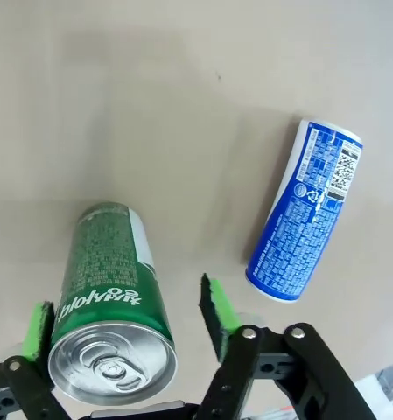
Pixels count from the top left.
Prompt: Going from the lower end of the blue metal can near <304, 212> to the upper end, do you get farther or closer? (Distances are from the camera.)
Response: Closer.

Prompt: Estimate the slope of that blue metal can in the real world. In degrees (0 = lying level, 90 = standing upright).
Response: 1°.

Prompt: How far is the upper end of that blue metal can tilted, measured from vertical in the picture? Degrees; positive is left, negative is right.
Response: -21

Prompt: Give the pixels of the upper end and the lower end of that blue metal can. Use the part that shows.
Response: <333, 124> and <267, 296>

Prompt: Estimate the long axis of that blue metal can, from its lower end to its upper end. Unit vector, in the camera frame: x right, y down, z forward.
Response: [0.30, -0.92, -0.26]

